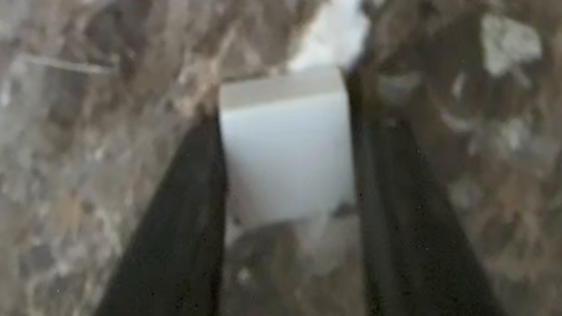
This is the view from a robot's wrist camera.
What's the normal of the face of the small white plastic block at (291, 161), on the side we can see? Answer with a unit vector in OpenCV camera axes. [0.08, 0.66, -0.74]
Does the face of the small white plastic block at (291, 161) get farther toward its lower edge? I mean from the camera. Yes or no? Yes.
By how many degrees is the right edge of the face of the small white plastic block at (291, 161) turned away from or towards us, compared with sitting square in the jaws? 6° away.
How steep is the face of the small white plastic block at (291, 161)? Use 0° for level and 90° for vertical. 6°.
